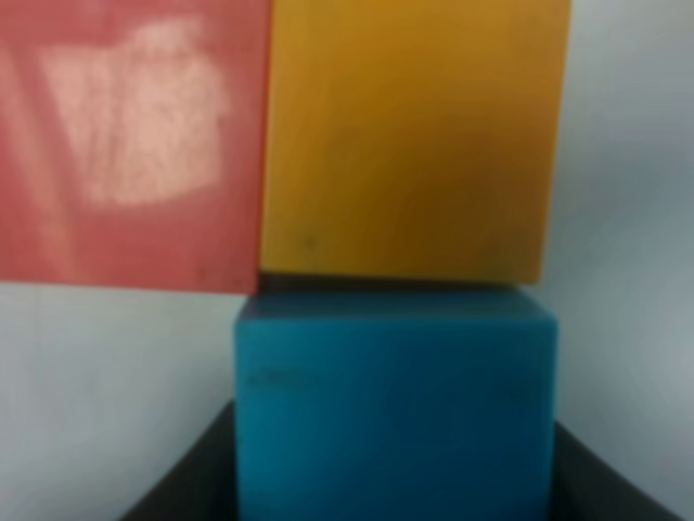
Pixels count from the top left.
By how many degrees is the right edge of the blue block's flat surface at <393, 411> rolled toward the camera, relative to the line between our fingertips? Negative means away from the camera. -2
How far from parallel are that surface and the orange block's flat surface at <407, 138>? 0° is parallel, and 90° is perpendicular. 6 degrees.
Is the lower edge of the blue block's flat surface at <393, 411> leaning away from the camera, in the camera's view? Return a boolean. True
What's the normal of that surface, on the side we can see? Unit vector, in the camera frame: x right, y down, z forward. x=0.05, y=0.17, z=-0.98
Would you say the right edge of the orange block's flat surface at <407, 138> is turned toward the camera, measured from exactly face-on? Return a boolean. False
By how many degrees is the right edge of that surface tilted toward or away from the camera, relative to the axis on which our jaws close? Away by 7 degrees.
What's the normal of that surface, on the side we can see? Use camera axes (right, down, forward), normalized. x=0.12, y=0.10, z=-0.99
